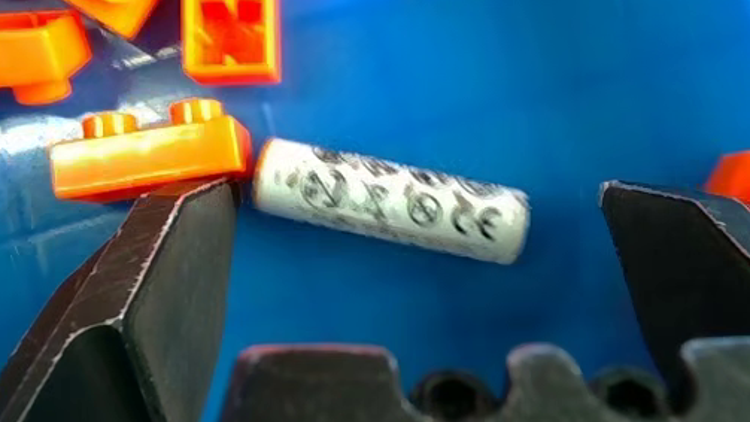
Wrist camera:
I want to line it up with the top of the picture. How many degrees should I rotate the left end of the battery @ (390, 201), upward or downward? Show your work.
Ends: left (254, 172); right (527, 231)
Result: Turn it 12° downward

